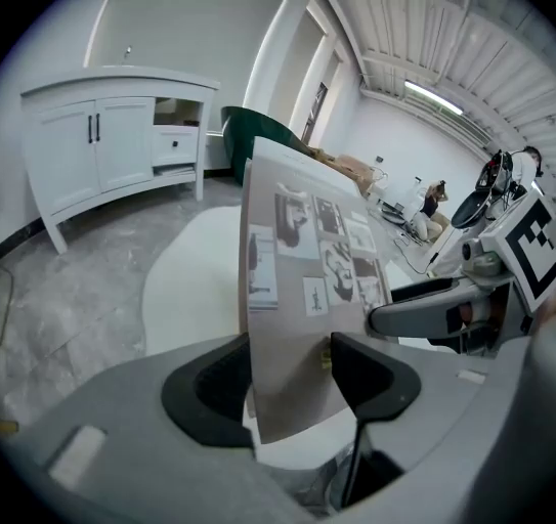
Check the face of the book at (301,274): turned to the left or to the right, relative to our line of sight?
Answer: right
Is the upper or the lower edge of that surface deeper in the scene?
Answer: upper
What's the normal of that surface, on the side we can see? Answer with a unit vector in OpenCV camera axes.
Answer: (0.38, -0.30, -0.87)
